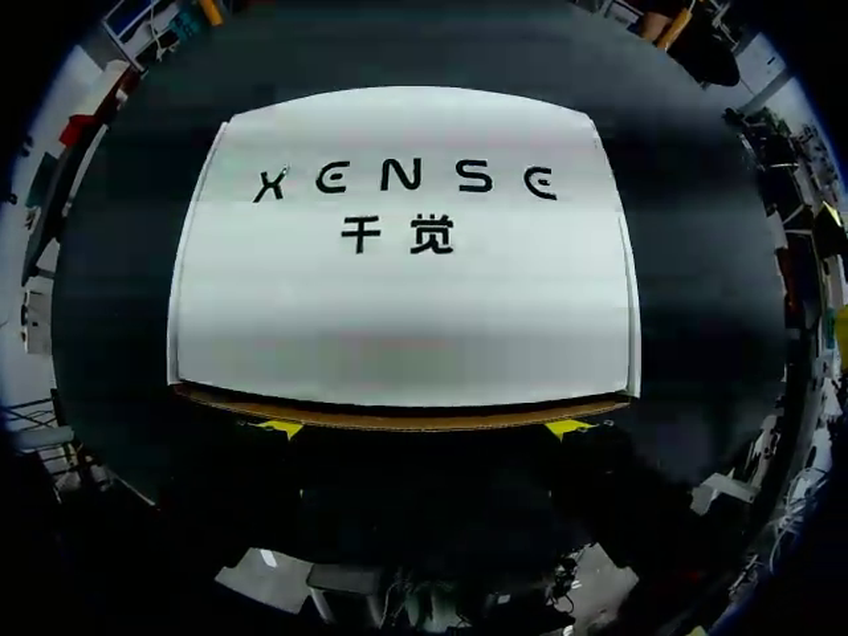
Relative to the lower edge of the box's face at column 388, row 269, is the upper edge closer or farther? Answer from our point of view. farther
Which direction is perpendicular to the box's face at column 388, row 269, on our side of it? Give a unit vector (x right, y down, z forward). (0.03, -0.12, -0.99)
